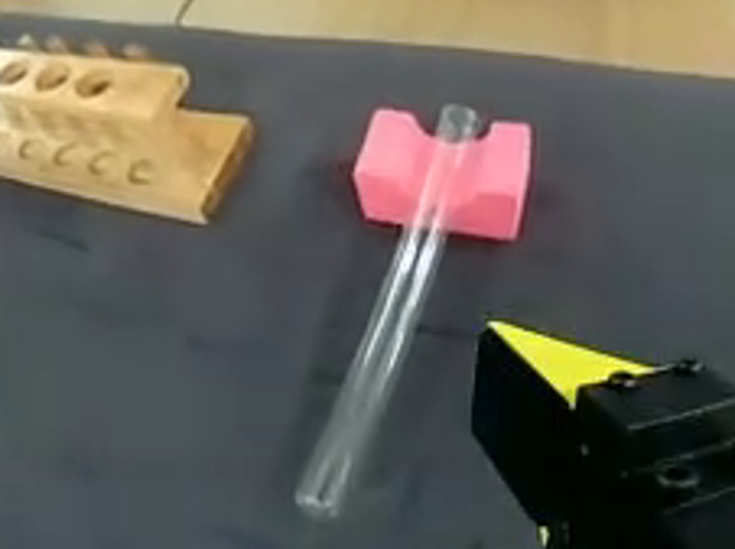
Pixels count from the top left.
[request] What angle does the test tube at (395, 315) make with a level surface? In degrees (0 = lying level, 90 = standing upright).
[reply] 12 deg
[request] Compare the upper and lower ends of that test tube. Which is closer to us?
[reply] The lower end
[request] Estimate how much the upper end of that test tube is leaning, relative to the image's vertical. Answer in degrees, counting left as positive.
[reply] -20
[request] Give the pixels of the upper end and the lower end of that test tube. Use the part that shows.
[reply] (464, 107) and (312, 516)
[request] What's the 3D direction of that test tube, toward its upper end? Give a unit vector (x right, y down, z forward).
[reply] (0.34, -0.91, 0.22)
